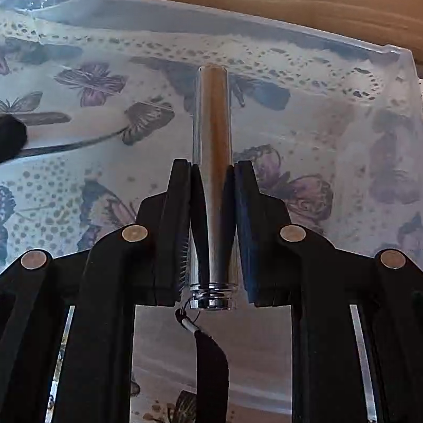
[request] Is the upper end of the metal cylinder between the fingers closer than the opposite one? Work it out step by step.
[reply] Ends: upper 212,64; lower 211,309
Axis, lower to upper (right, down, forward): [0.00, -0.95, 0.32]
Result: no
